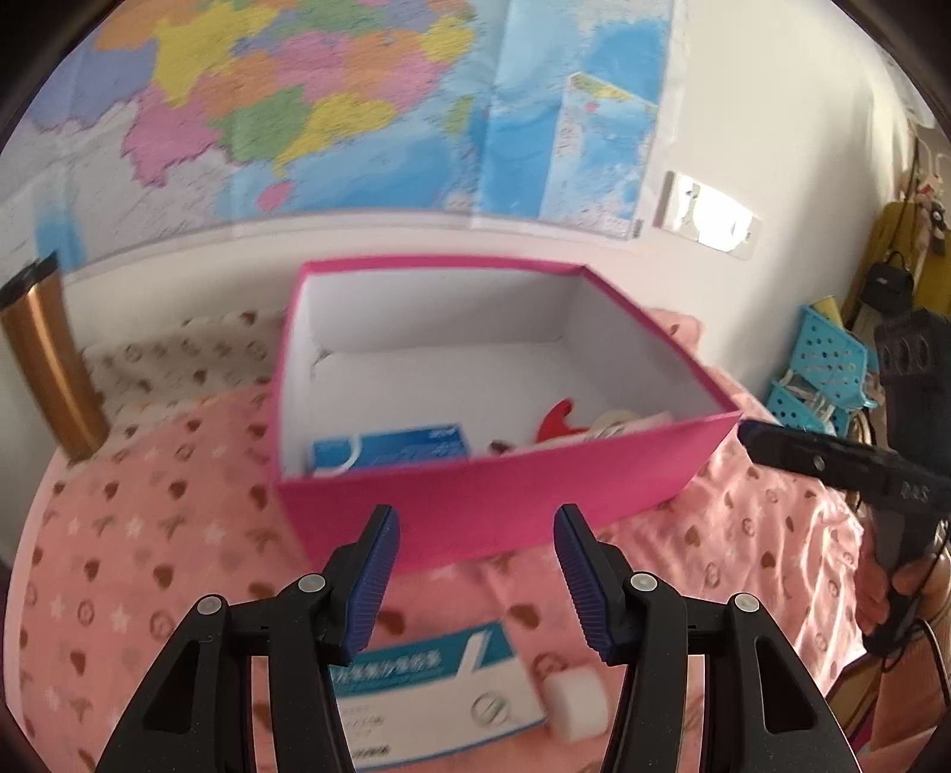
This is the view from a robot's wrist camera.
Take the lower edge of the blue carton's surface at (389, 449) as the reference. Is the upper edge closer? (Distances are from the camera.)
No
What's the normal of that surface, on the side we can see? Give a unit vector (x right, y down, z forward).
[0.17, -0.76, -0.63]
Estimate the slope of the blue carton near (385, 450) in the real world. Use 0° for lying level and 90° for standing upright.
1°
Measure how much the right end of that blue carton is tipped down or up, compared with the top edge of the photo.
Up by 7°
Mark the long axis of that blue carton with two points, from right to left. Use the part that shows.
(467, 439) and (304, 460)
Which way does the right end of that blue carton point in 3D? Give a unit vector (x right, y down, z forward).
[0.93, -0.08, 0.35]
